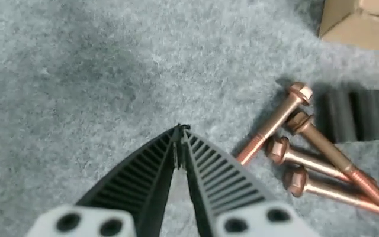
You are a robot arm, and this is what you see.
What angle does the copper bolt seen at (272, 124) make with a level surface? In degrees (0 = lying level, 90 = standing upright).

5°

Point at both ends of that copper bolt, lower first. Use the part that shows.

(239, 162) and (306, 85)

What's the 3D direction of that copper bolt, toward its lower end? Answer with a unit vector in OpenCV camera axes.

[-0.66, 0.75, 0.07]

